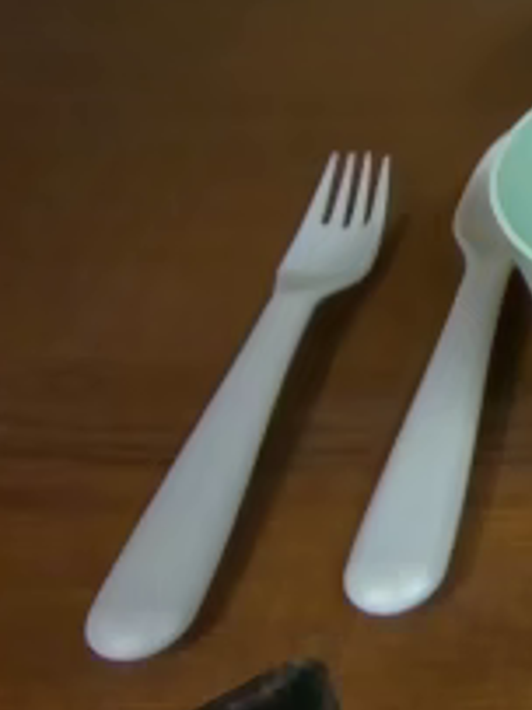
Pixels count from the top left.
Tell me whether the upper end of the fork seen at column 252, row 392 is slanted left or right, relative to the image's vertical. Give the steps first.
Ends: upper column 377, row 154; lower column 112, row 659
Result: right
